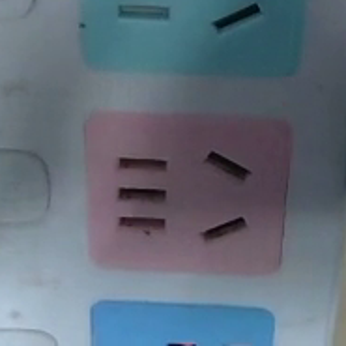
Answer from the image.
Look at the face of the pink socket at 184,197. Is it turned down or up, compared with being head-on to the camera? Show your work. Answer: Normal (right, down, forward): (-0.03, 0.62, -0.79)
Result: Down
